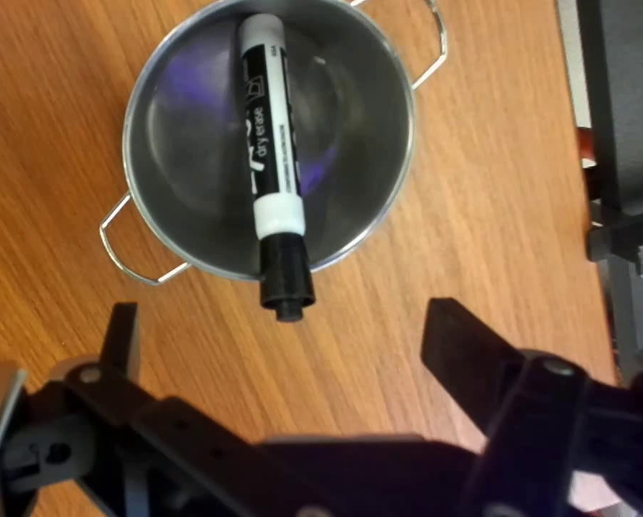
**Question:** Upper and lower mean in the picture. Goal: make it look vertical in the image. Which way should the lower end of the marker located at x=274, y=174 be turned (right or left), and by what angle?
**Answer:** Turn it left by 6°

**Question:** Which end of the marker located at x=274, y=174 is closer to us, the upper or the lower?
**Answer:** Lower

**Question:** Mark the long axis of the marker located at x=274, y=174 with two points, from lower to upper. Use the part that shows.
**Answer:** x=291, y=322 and x=256, y=14

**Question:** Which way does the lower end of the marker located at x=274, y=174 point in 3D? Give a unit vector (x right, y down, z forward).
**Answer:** x=0.12, y=0.95, z=-0.30

